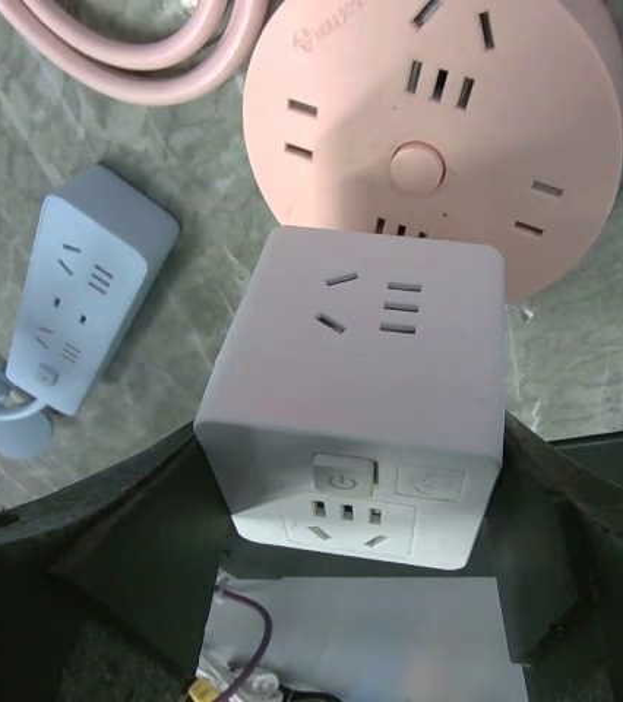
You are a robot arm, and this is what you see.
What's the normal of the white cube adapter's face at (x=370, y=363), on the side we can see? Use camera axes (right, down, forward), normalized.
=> (-0.09, -0.59, -0.80)
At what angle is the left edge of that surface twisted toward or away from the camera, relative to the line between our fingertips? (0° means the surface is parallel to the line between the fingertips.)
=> 1° toward the camera
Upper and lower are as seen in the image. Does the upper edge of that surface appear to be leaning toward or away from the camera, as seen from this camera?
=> Away from the camera
